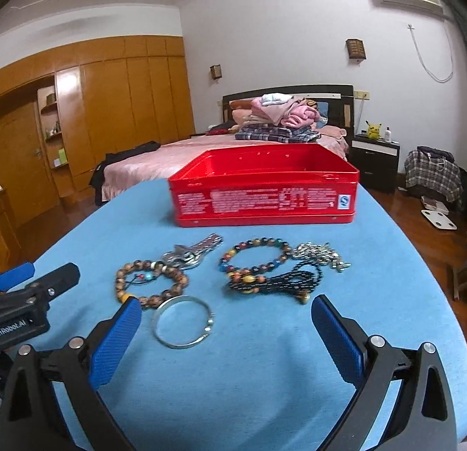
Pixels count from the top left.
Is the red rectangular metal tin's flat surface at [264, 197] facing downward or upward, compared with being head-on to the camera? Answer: down
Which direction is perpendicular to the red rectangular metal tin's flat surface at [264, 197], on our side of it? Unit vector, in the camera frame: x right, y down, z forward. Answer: [-0.13, 0.48, -0.87]
